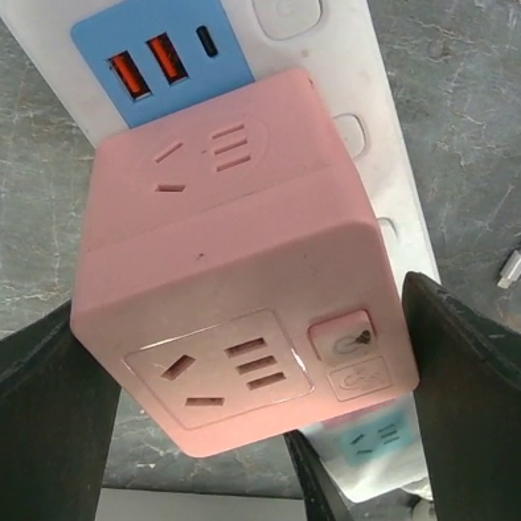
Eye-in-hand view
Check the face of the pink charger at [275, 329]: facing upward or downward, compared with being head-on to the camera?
downward
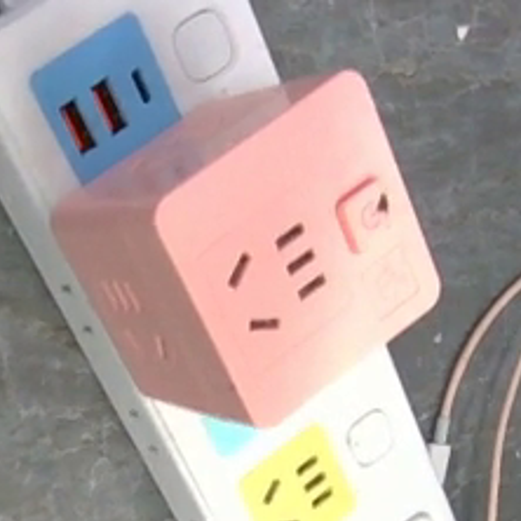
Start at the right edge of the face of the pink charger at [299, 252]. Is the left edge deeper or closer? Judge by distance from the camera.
closer
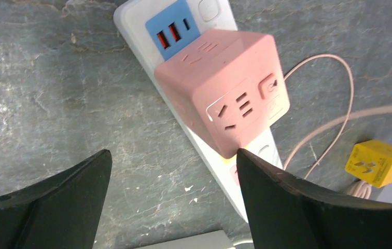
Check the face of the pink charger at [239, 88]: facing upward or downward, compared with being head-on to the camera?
downward
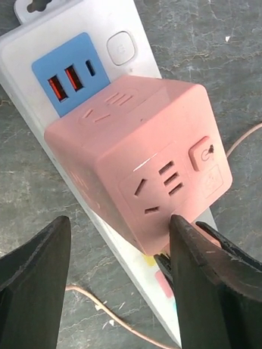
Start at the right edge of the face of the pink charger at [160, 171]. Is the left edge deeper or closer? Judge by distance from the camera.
closer
